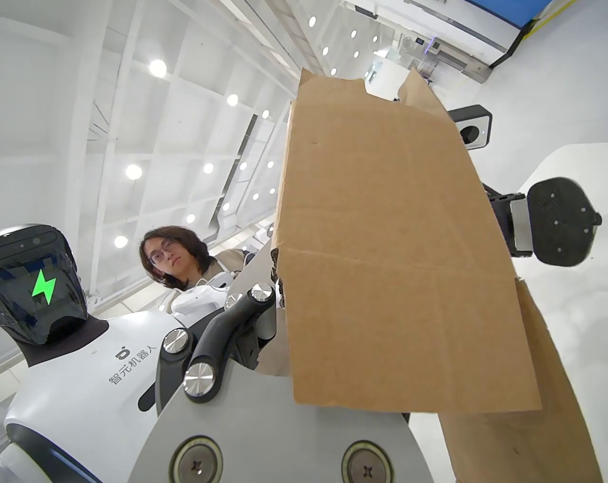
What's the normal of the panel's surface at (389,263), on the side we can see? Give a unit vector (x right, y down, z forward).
[0.15, -0.36, -0.92]
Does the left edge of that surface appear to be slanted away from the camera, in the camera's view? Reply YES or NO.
NO
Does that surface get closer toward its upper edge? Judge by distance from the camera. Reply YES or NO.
NO
